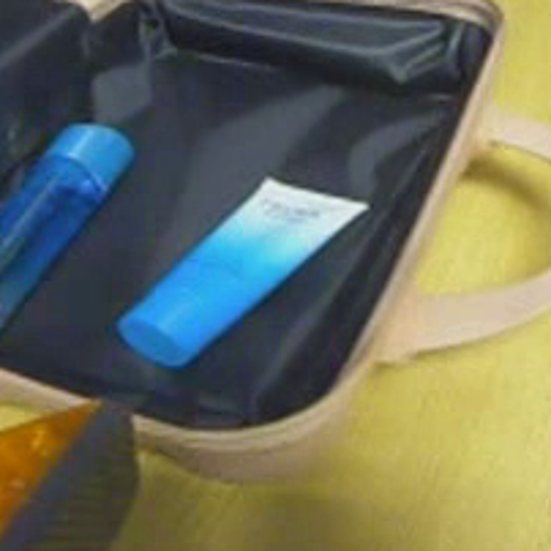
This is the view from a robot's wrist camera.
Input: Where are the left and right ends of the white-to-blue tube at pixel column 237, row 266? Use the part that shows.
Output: column 137, row 352 and column 338, row 179
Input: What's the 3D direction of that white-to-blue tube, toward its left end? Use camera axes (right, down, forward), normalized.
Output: x=-0.59, y=0.61, z=-0.54
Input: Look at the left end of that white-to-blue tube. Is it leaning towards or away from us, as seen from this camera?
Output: towards
